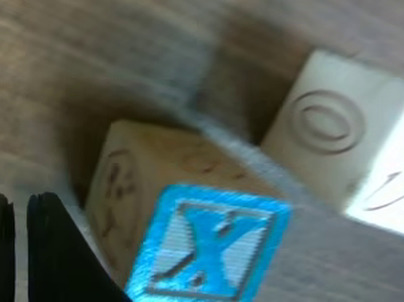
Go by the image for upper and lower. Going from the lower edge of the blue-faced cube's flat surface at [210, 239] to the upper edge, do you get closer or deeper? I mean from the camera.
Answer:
Closer.
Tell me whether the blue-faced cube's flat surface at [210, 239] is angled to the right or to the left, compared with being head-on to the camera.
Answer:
To the right.
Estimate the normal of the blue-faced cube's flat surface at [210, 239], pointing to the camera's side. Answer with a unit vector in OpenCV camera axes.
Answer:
(0.45, 0.37, -0.81)
